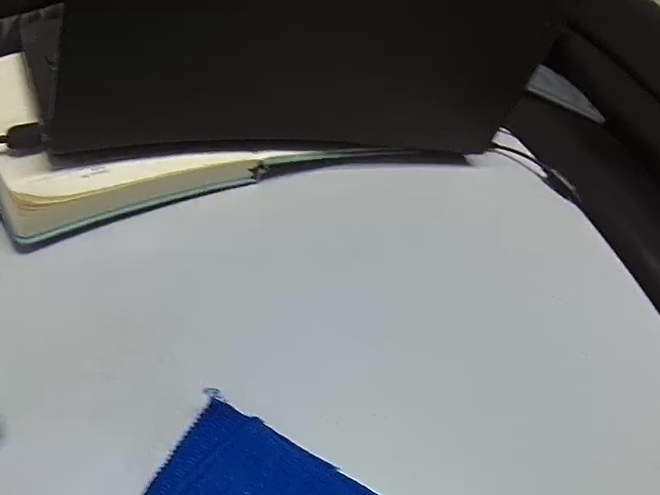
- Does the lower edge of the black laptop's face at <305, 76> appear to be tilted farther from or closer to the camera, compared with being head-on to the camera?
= farther
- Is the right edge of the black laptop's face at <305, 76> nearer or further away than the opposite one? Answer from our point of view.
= further away
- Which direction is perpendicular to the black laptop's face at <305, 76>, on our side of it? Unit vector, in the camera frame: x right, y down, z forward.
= x=0.45, y=0.67, z=-0.59
